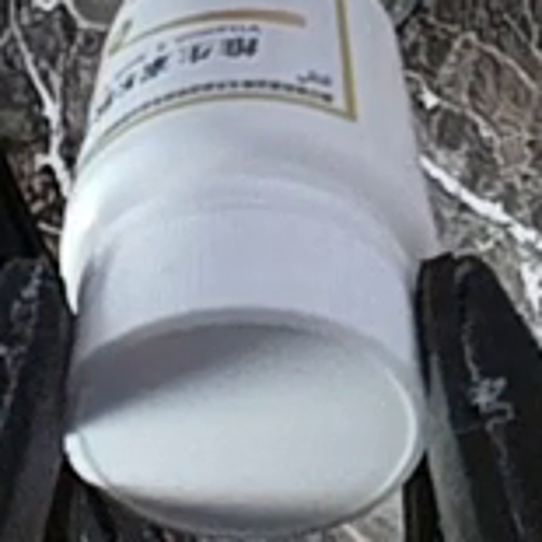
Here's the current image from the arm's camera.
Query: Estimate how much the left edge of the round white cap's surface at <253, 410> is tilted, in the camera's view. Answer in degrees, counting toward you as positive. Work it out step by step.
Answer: Normal (right, down, forward): [0.00, 0.62, -0.78]
Result: -1
